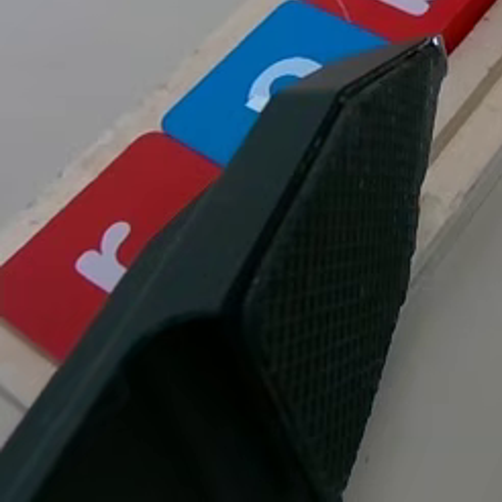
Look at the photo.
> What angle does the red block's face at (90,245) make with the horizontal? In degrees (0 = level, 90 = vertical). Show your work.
Normal (right, down, forward): x=-0.43, y=-0.38, z=-0.82
Up: x=-0.37, y=-0.41, z=-0.83
Result: 4 deg.
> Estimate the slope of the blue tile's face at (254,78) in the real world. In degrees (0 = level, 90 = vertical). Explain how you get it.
Normal (right, down, forward): x=-0.36, y=-0.42, z=-0.83
Up: x=-0.37, y=-0.41, z=-0.83
Result: 1 deg.
